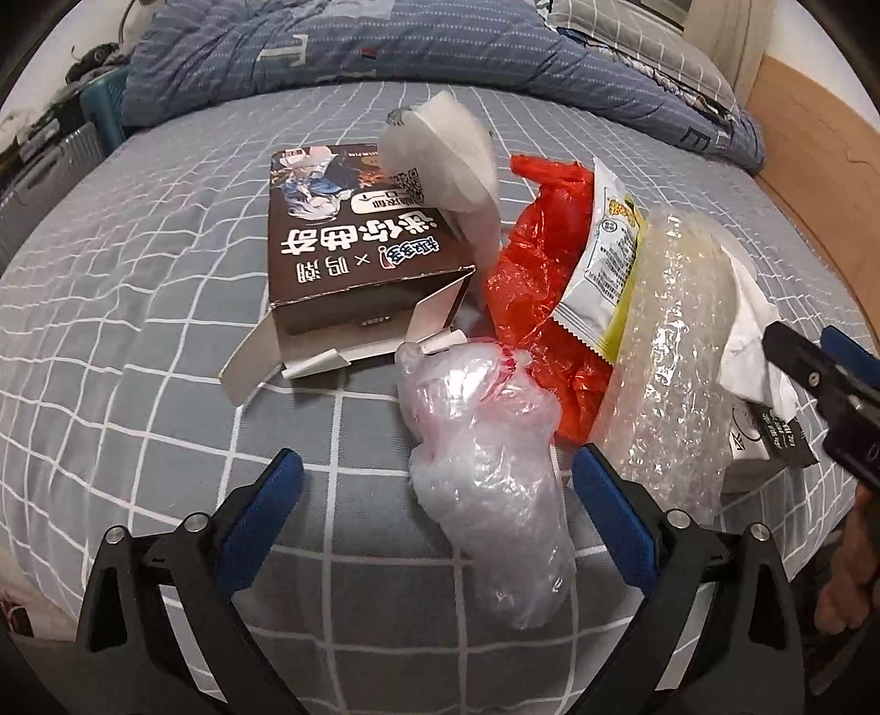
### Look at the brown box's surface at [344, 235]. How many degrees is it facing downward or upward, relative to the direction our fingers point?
up by 45°

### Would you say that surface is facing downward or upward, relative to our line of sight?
up

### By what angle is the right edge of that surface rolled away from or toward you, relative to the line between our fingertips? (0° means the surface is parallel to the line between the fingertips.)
away by 7°

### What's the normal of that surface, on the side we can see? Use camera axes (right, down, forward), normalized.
[0.14, -0.50, -0.85]

